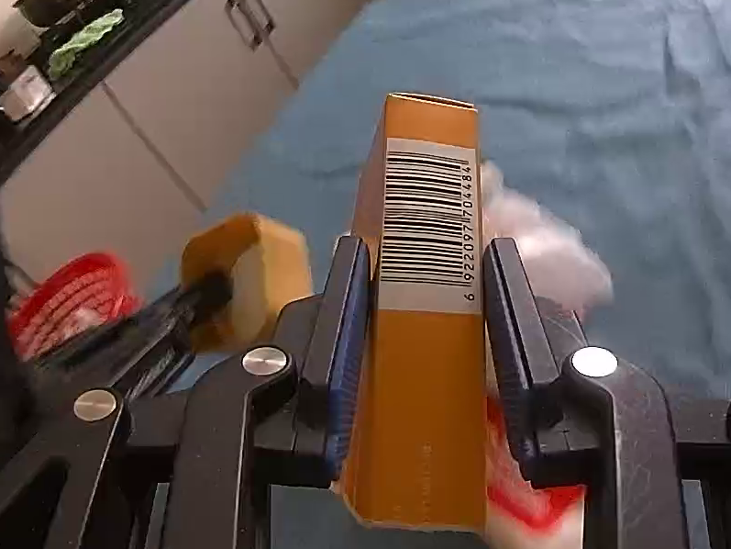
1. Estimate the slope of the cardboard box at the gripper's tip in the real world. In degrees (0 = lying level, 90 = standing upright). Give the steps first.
Ends: upper 436,96; lower 411,528
Axis, lower to upper (right, down, forward): x=0.10, y=-0.95, z=0.29
Up: x=-0.46, y=-0.58, z=-0.67
Result: 18°
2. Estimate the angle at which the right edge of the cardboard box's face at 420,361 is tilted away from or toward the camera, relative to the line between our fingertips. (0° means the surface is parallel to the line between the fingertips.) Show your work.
Normal (right, down, forward): x=0.04, y=-0.26, z=-0.96
Line between the fingertips: x=1.00, y=0.02, z=-0.09
Result: away by 7°
